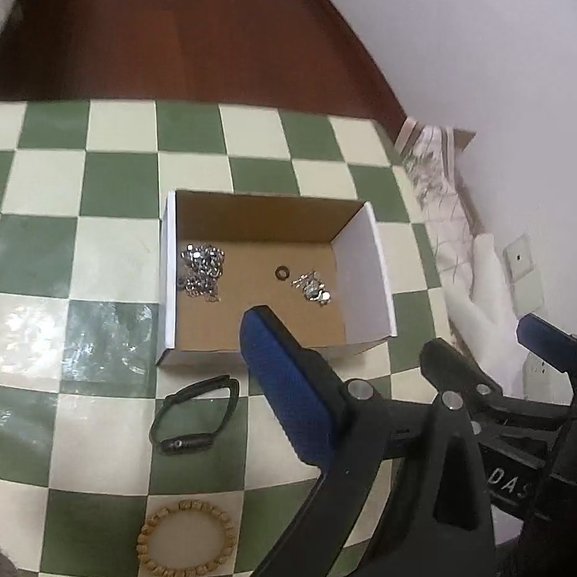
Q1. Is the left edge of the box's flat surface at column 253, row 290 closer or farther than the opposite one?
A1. closer

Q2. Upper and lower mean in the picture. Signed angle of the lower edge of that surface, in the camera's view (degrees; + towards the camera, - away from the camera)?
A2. 19

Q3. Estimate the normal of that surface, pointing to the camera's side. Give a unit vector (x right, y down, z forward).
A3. [0.40, -0.32, -0.86]

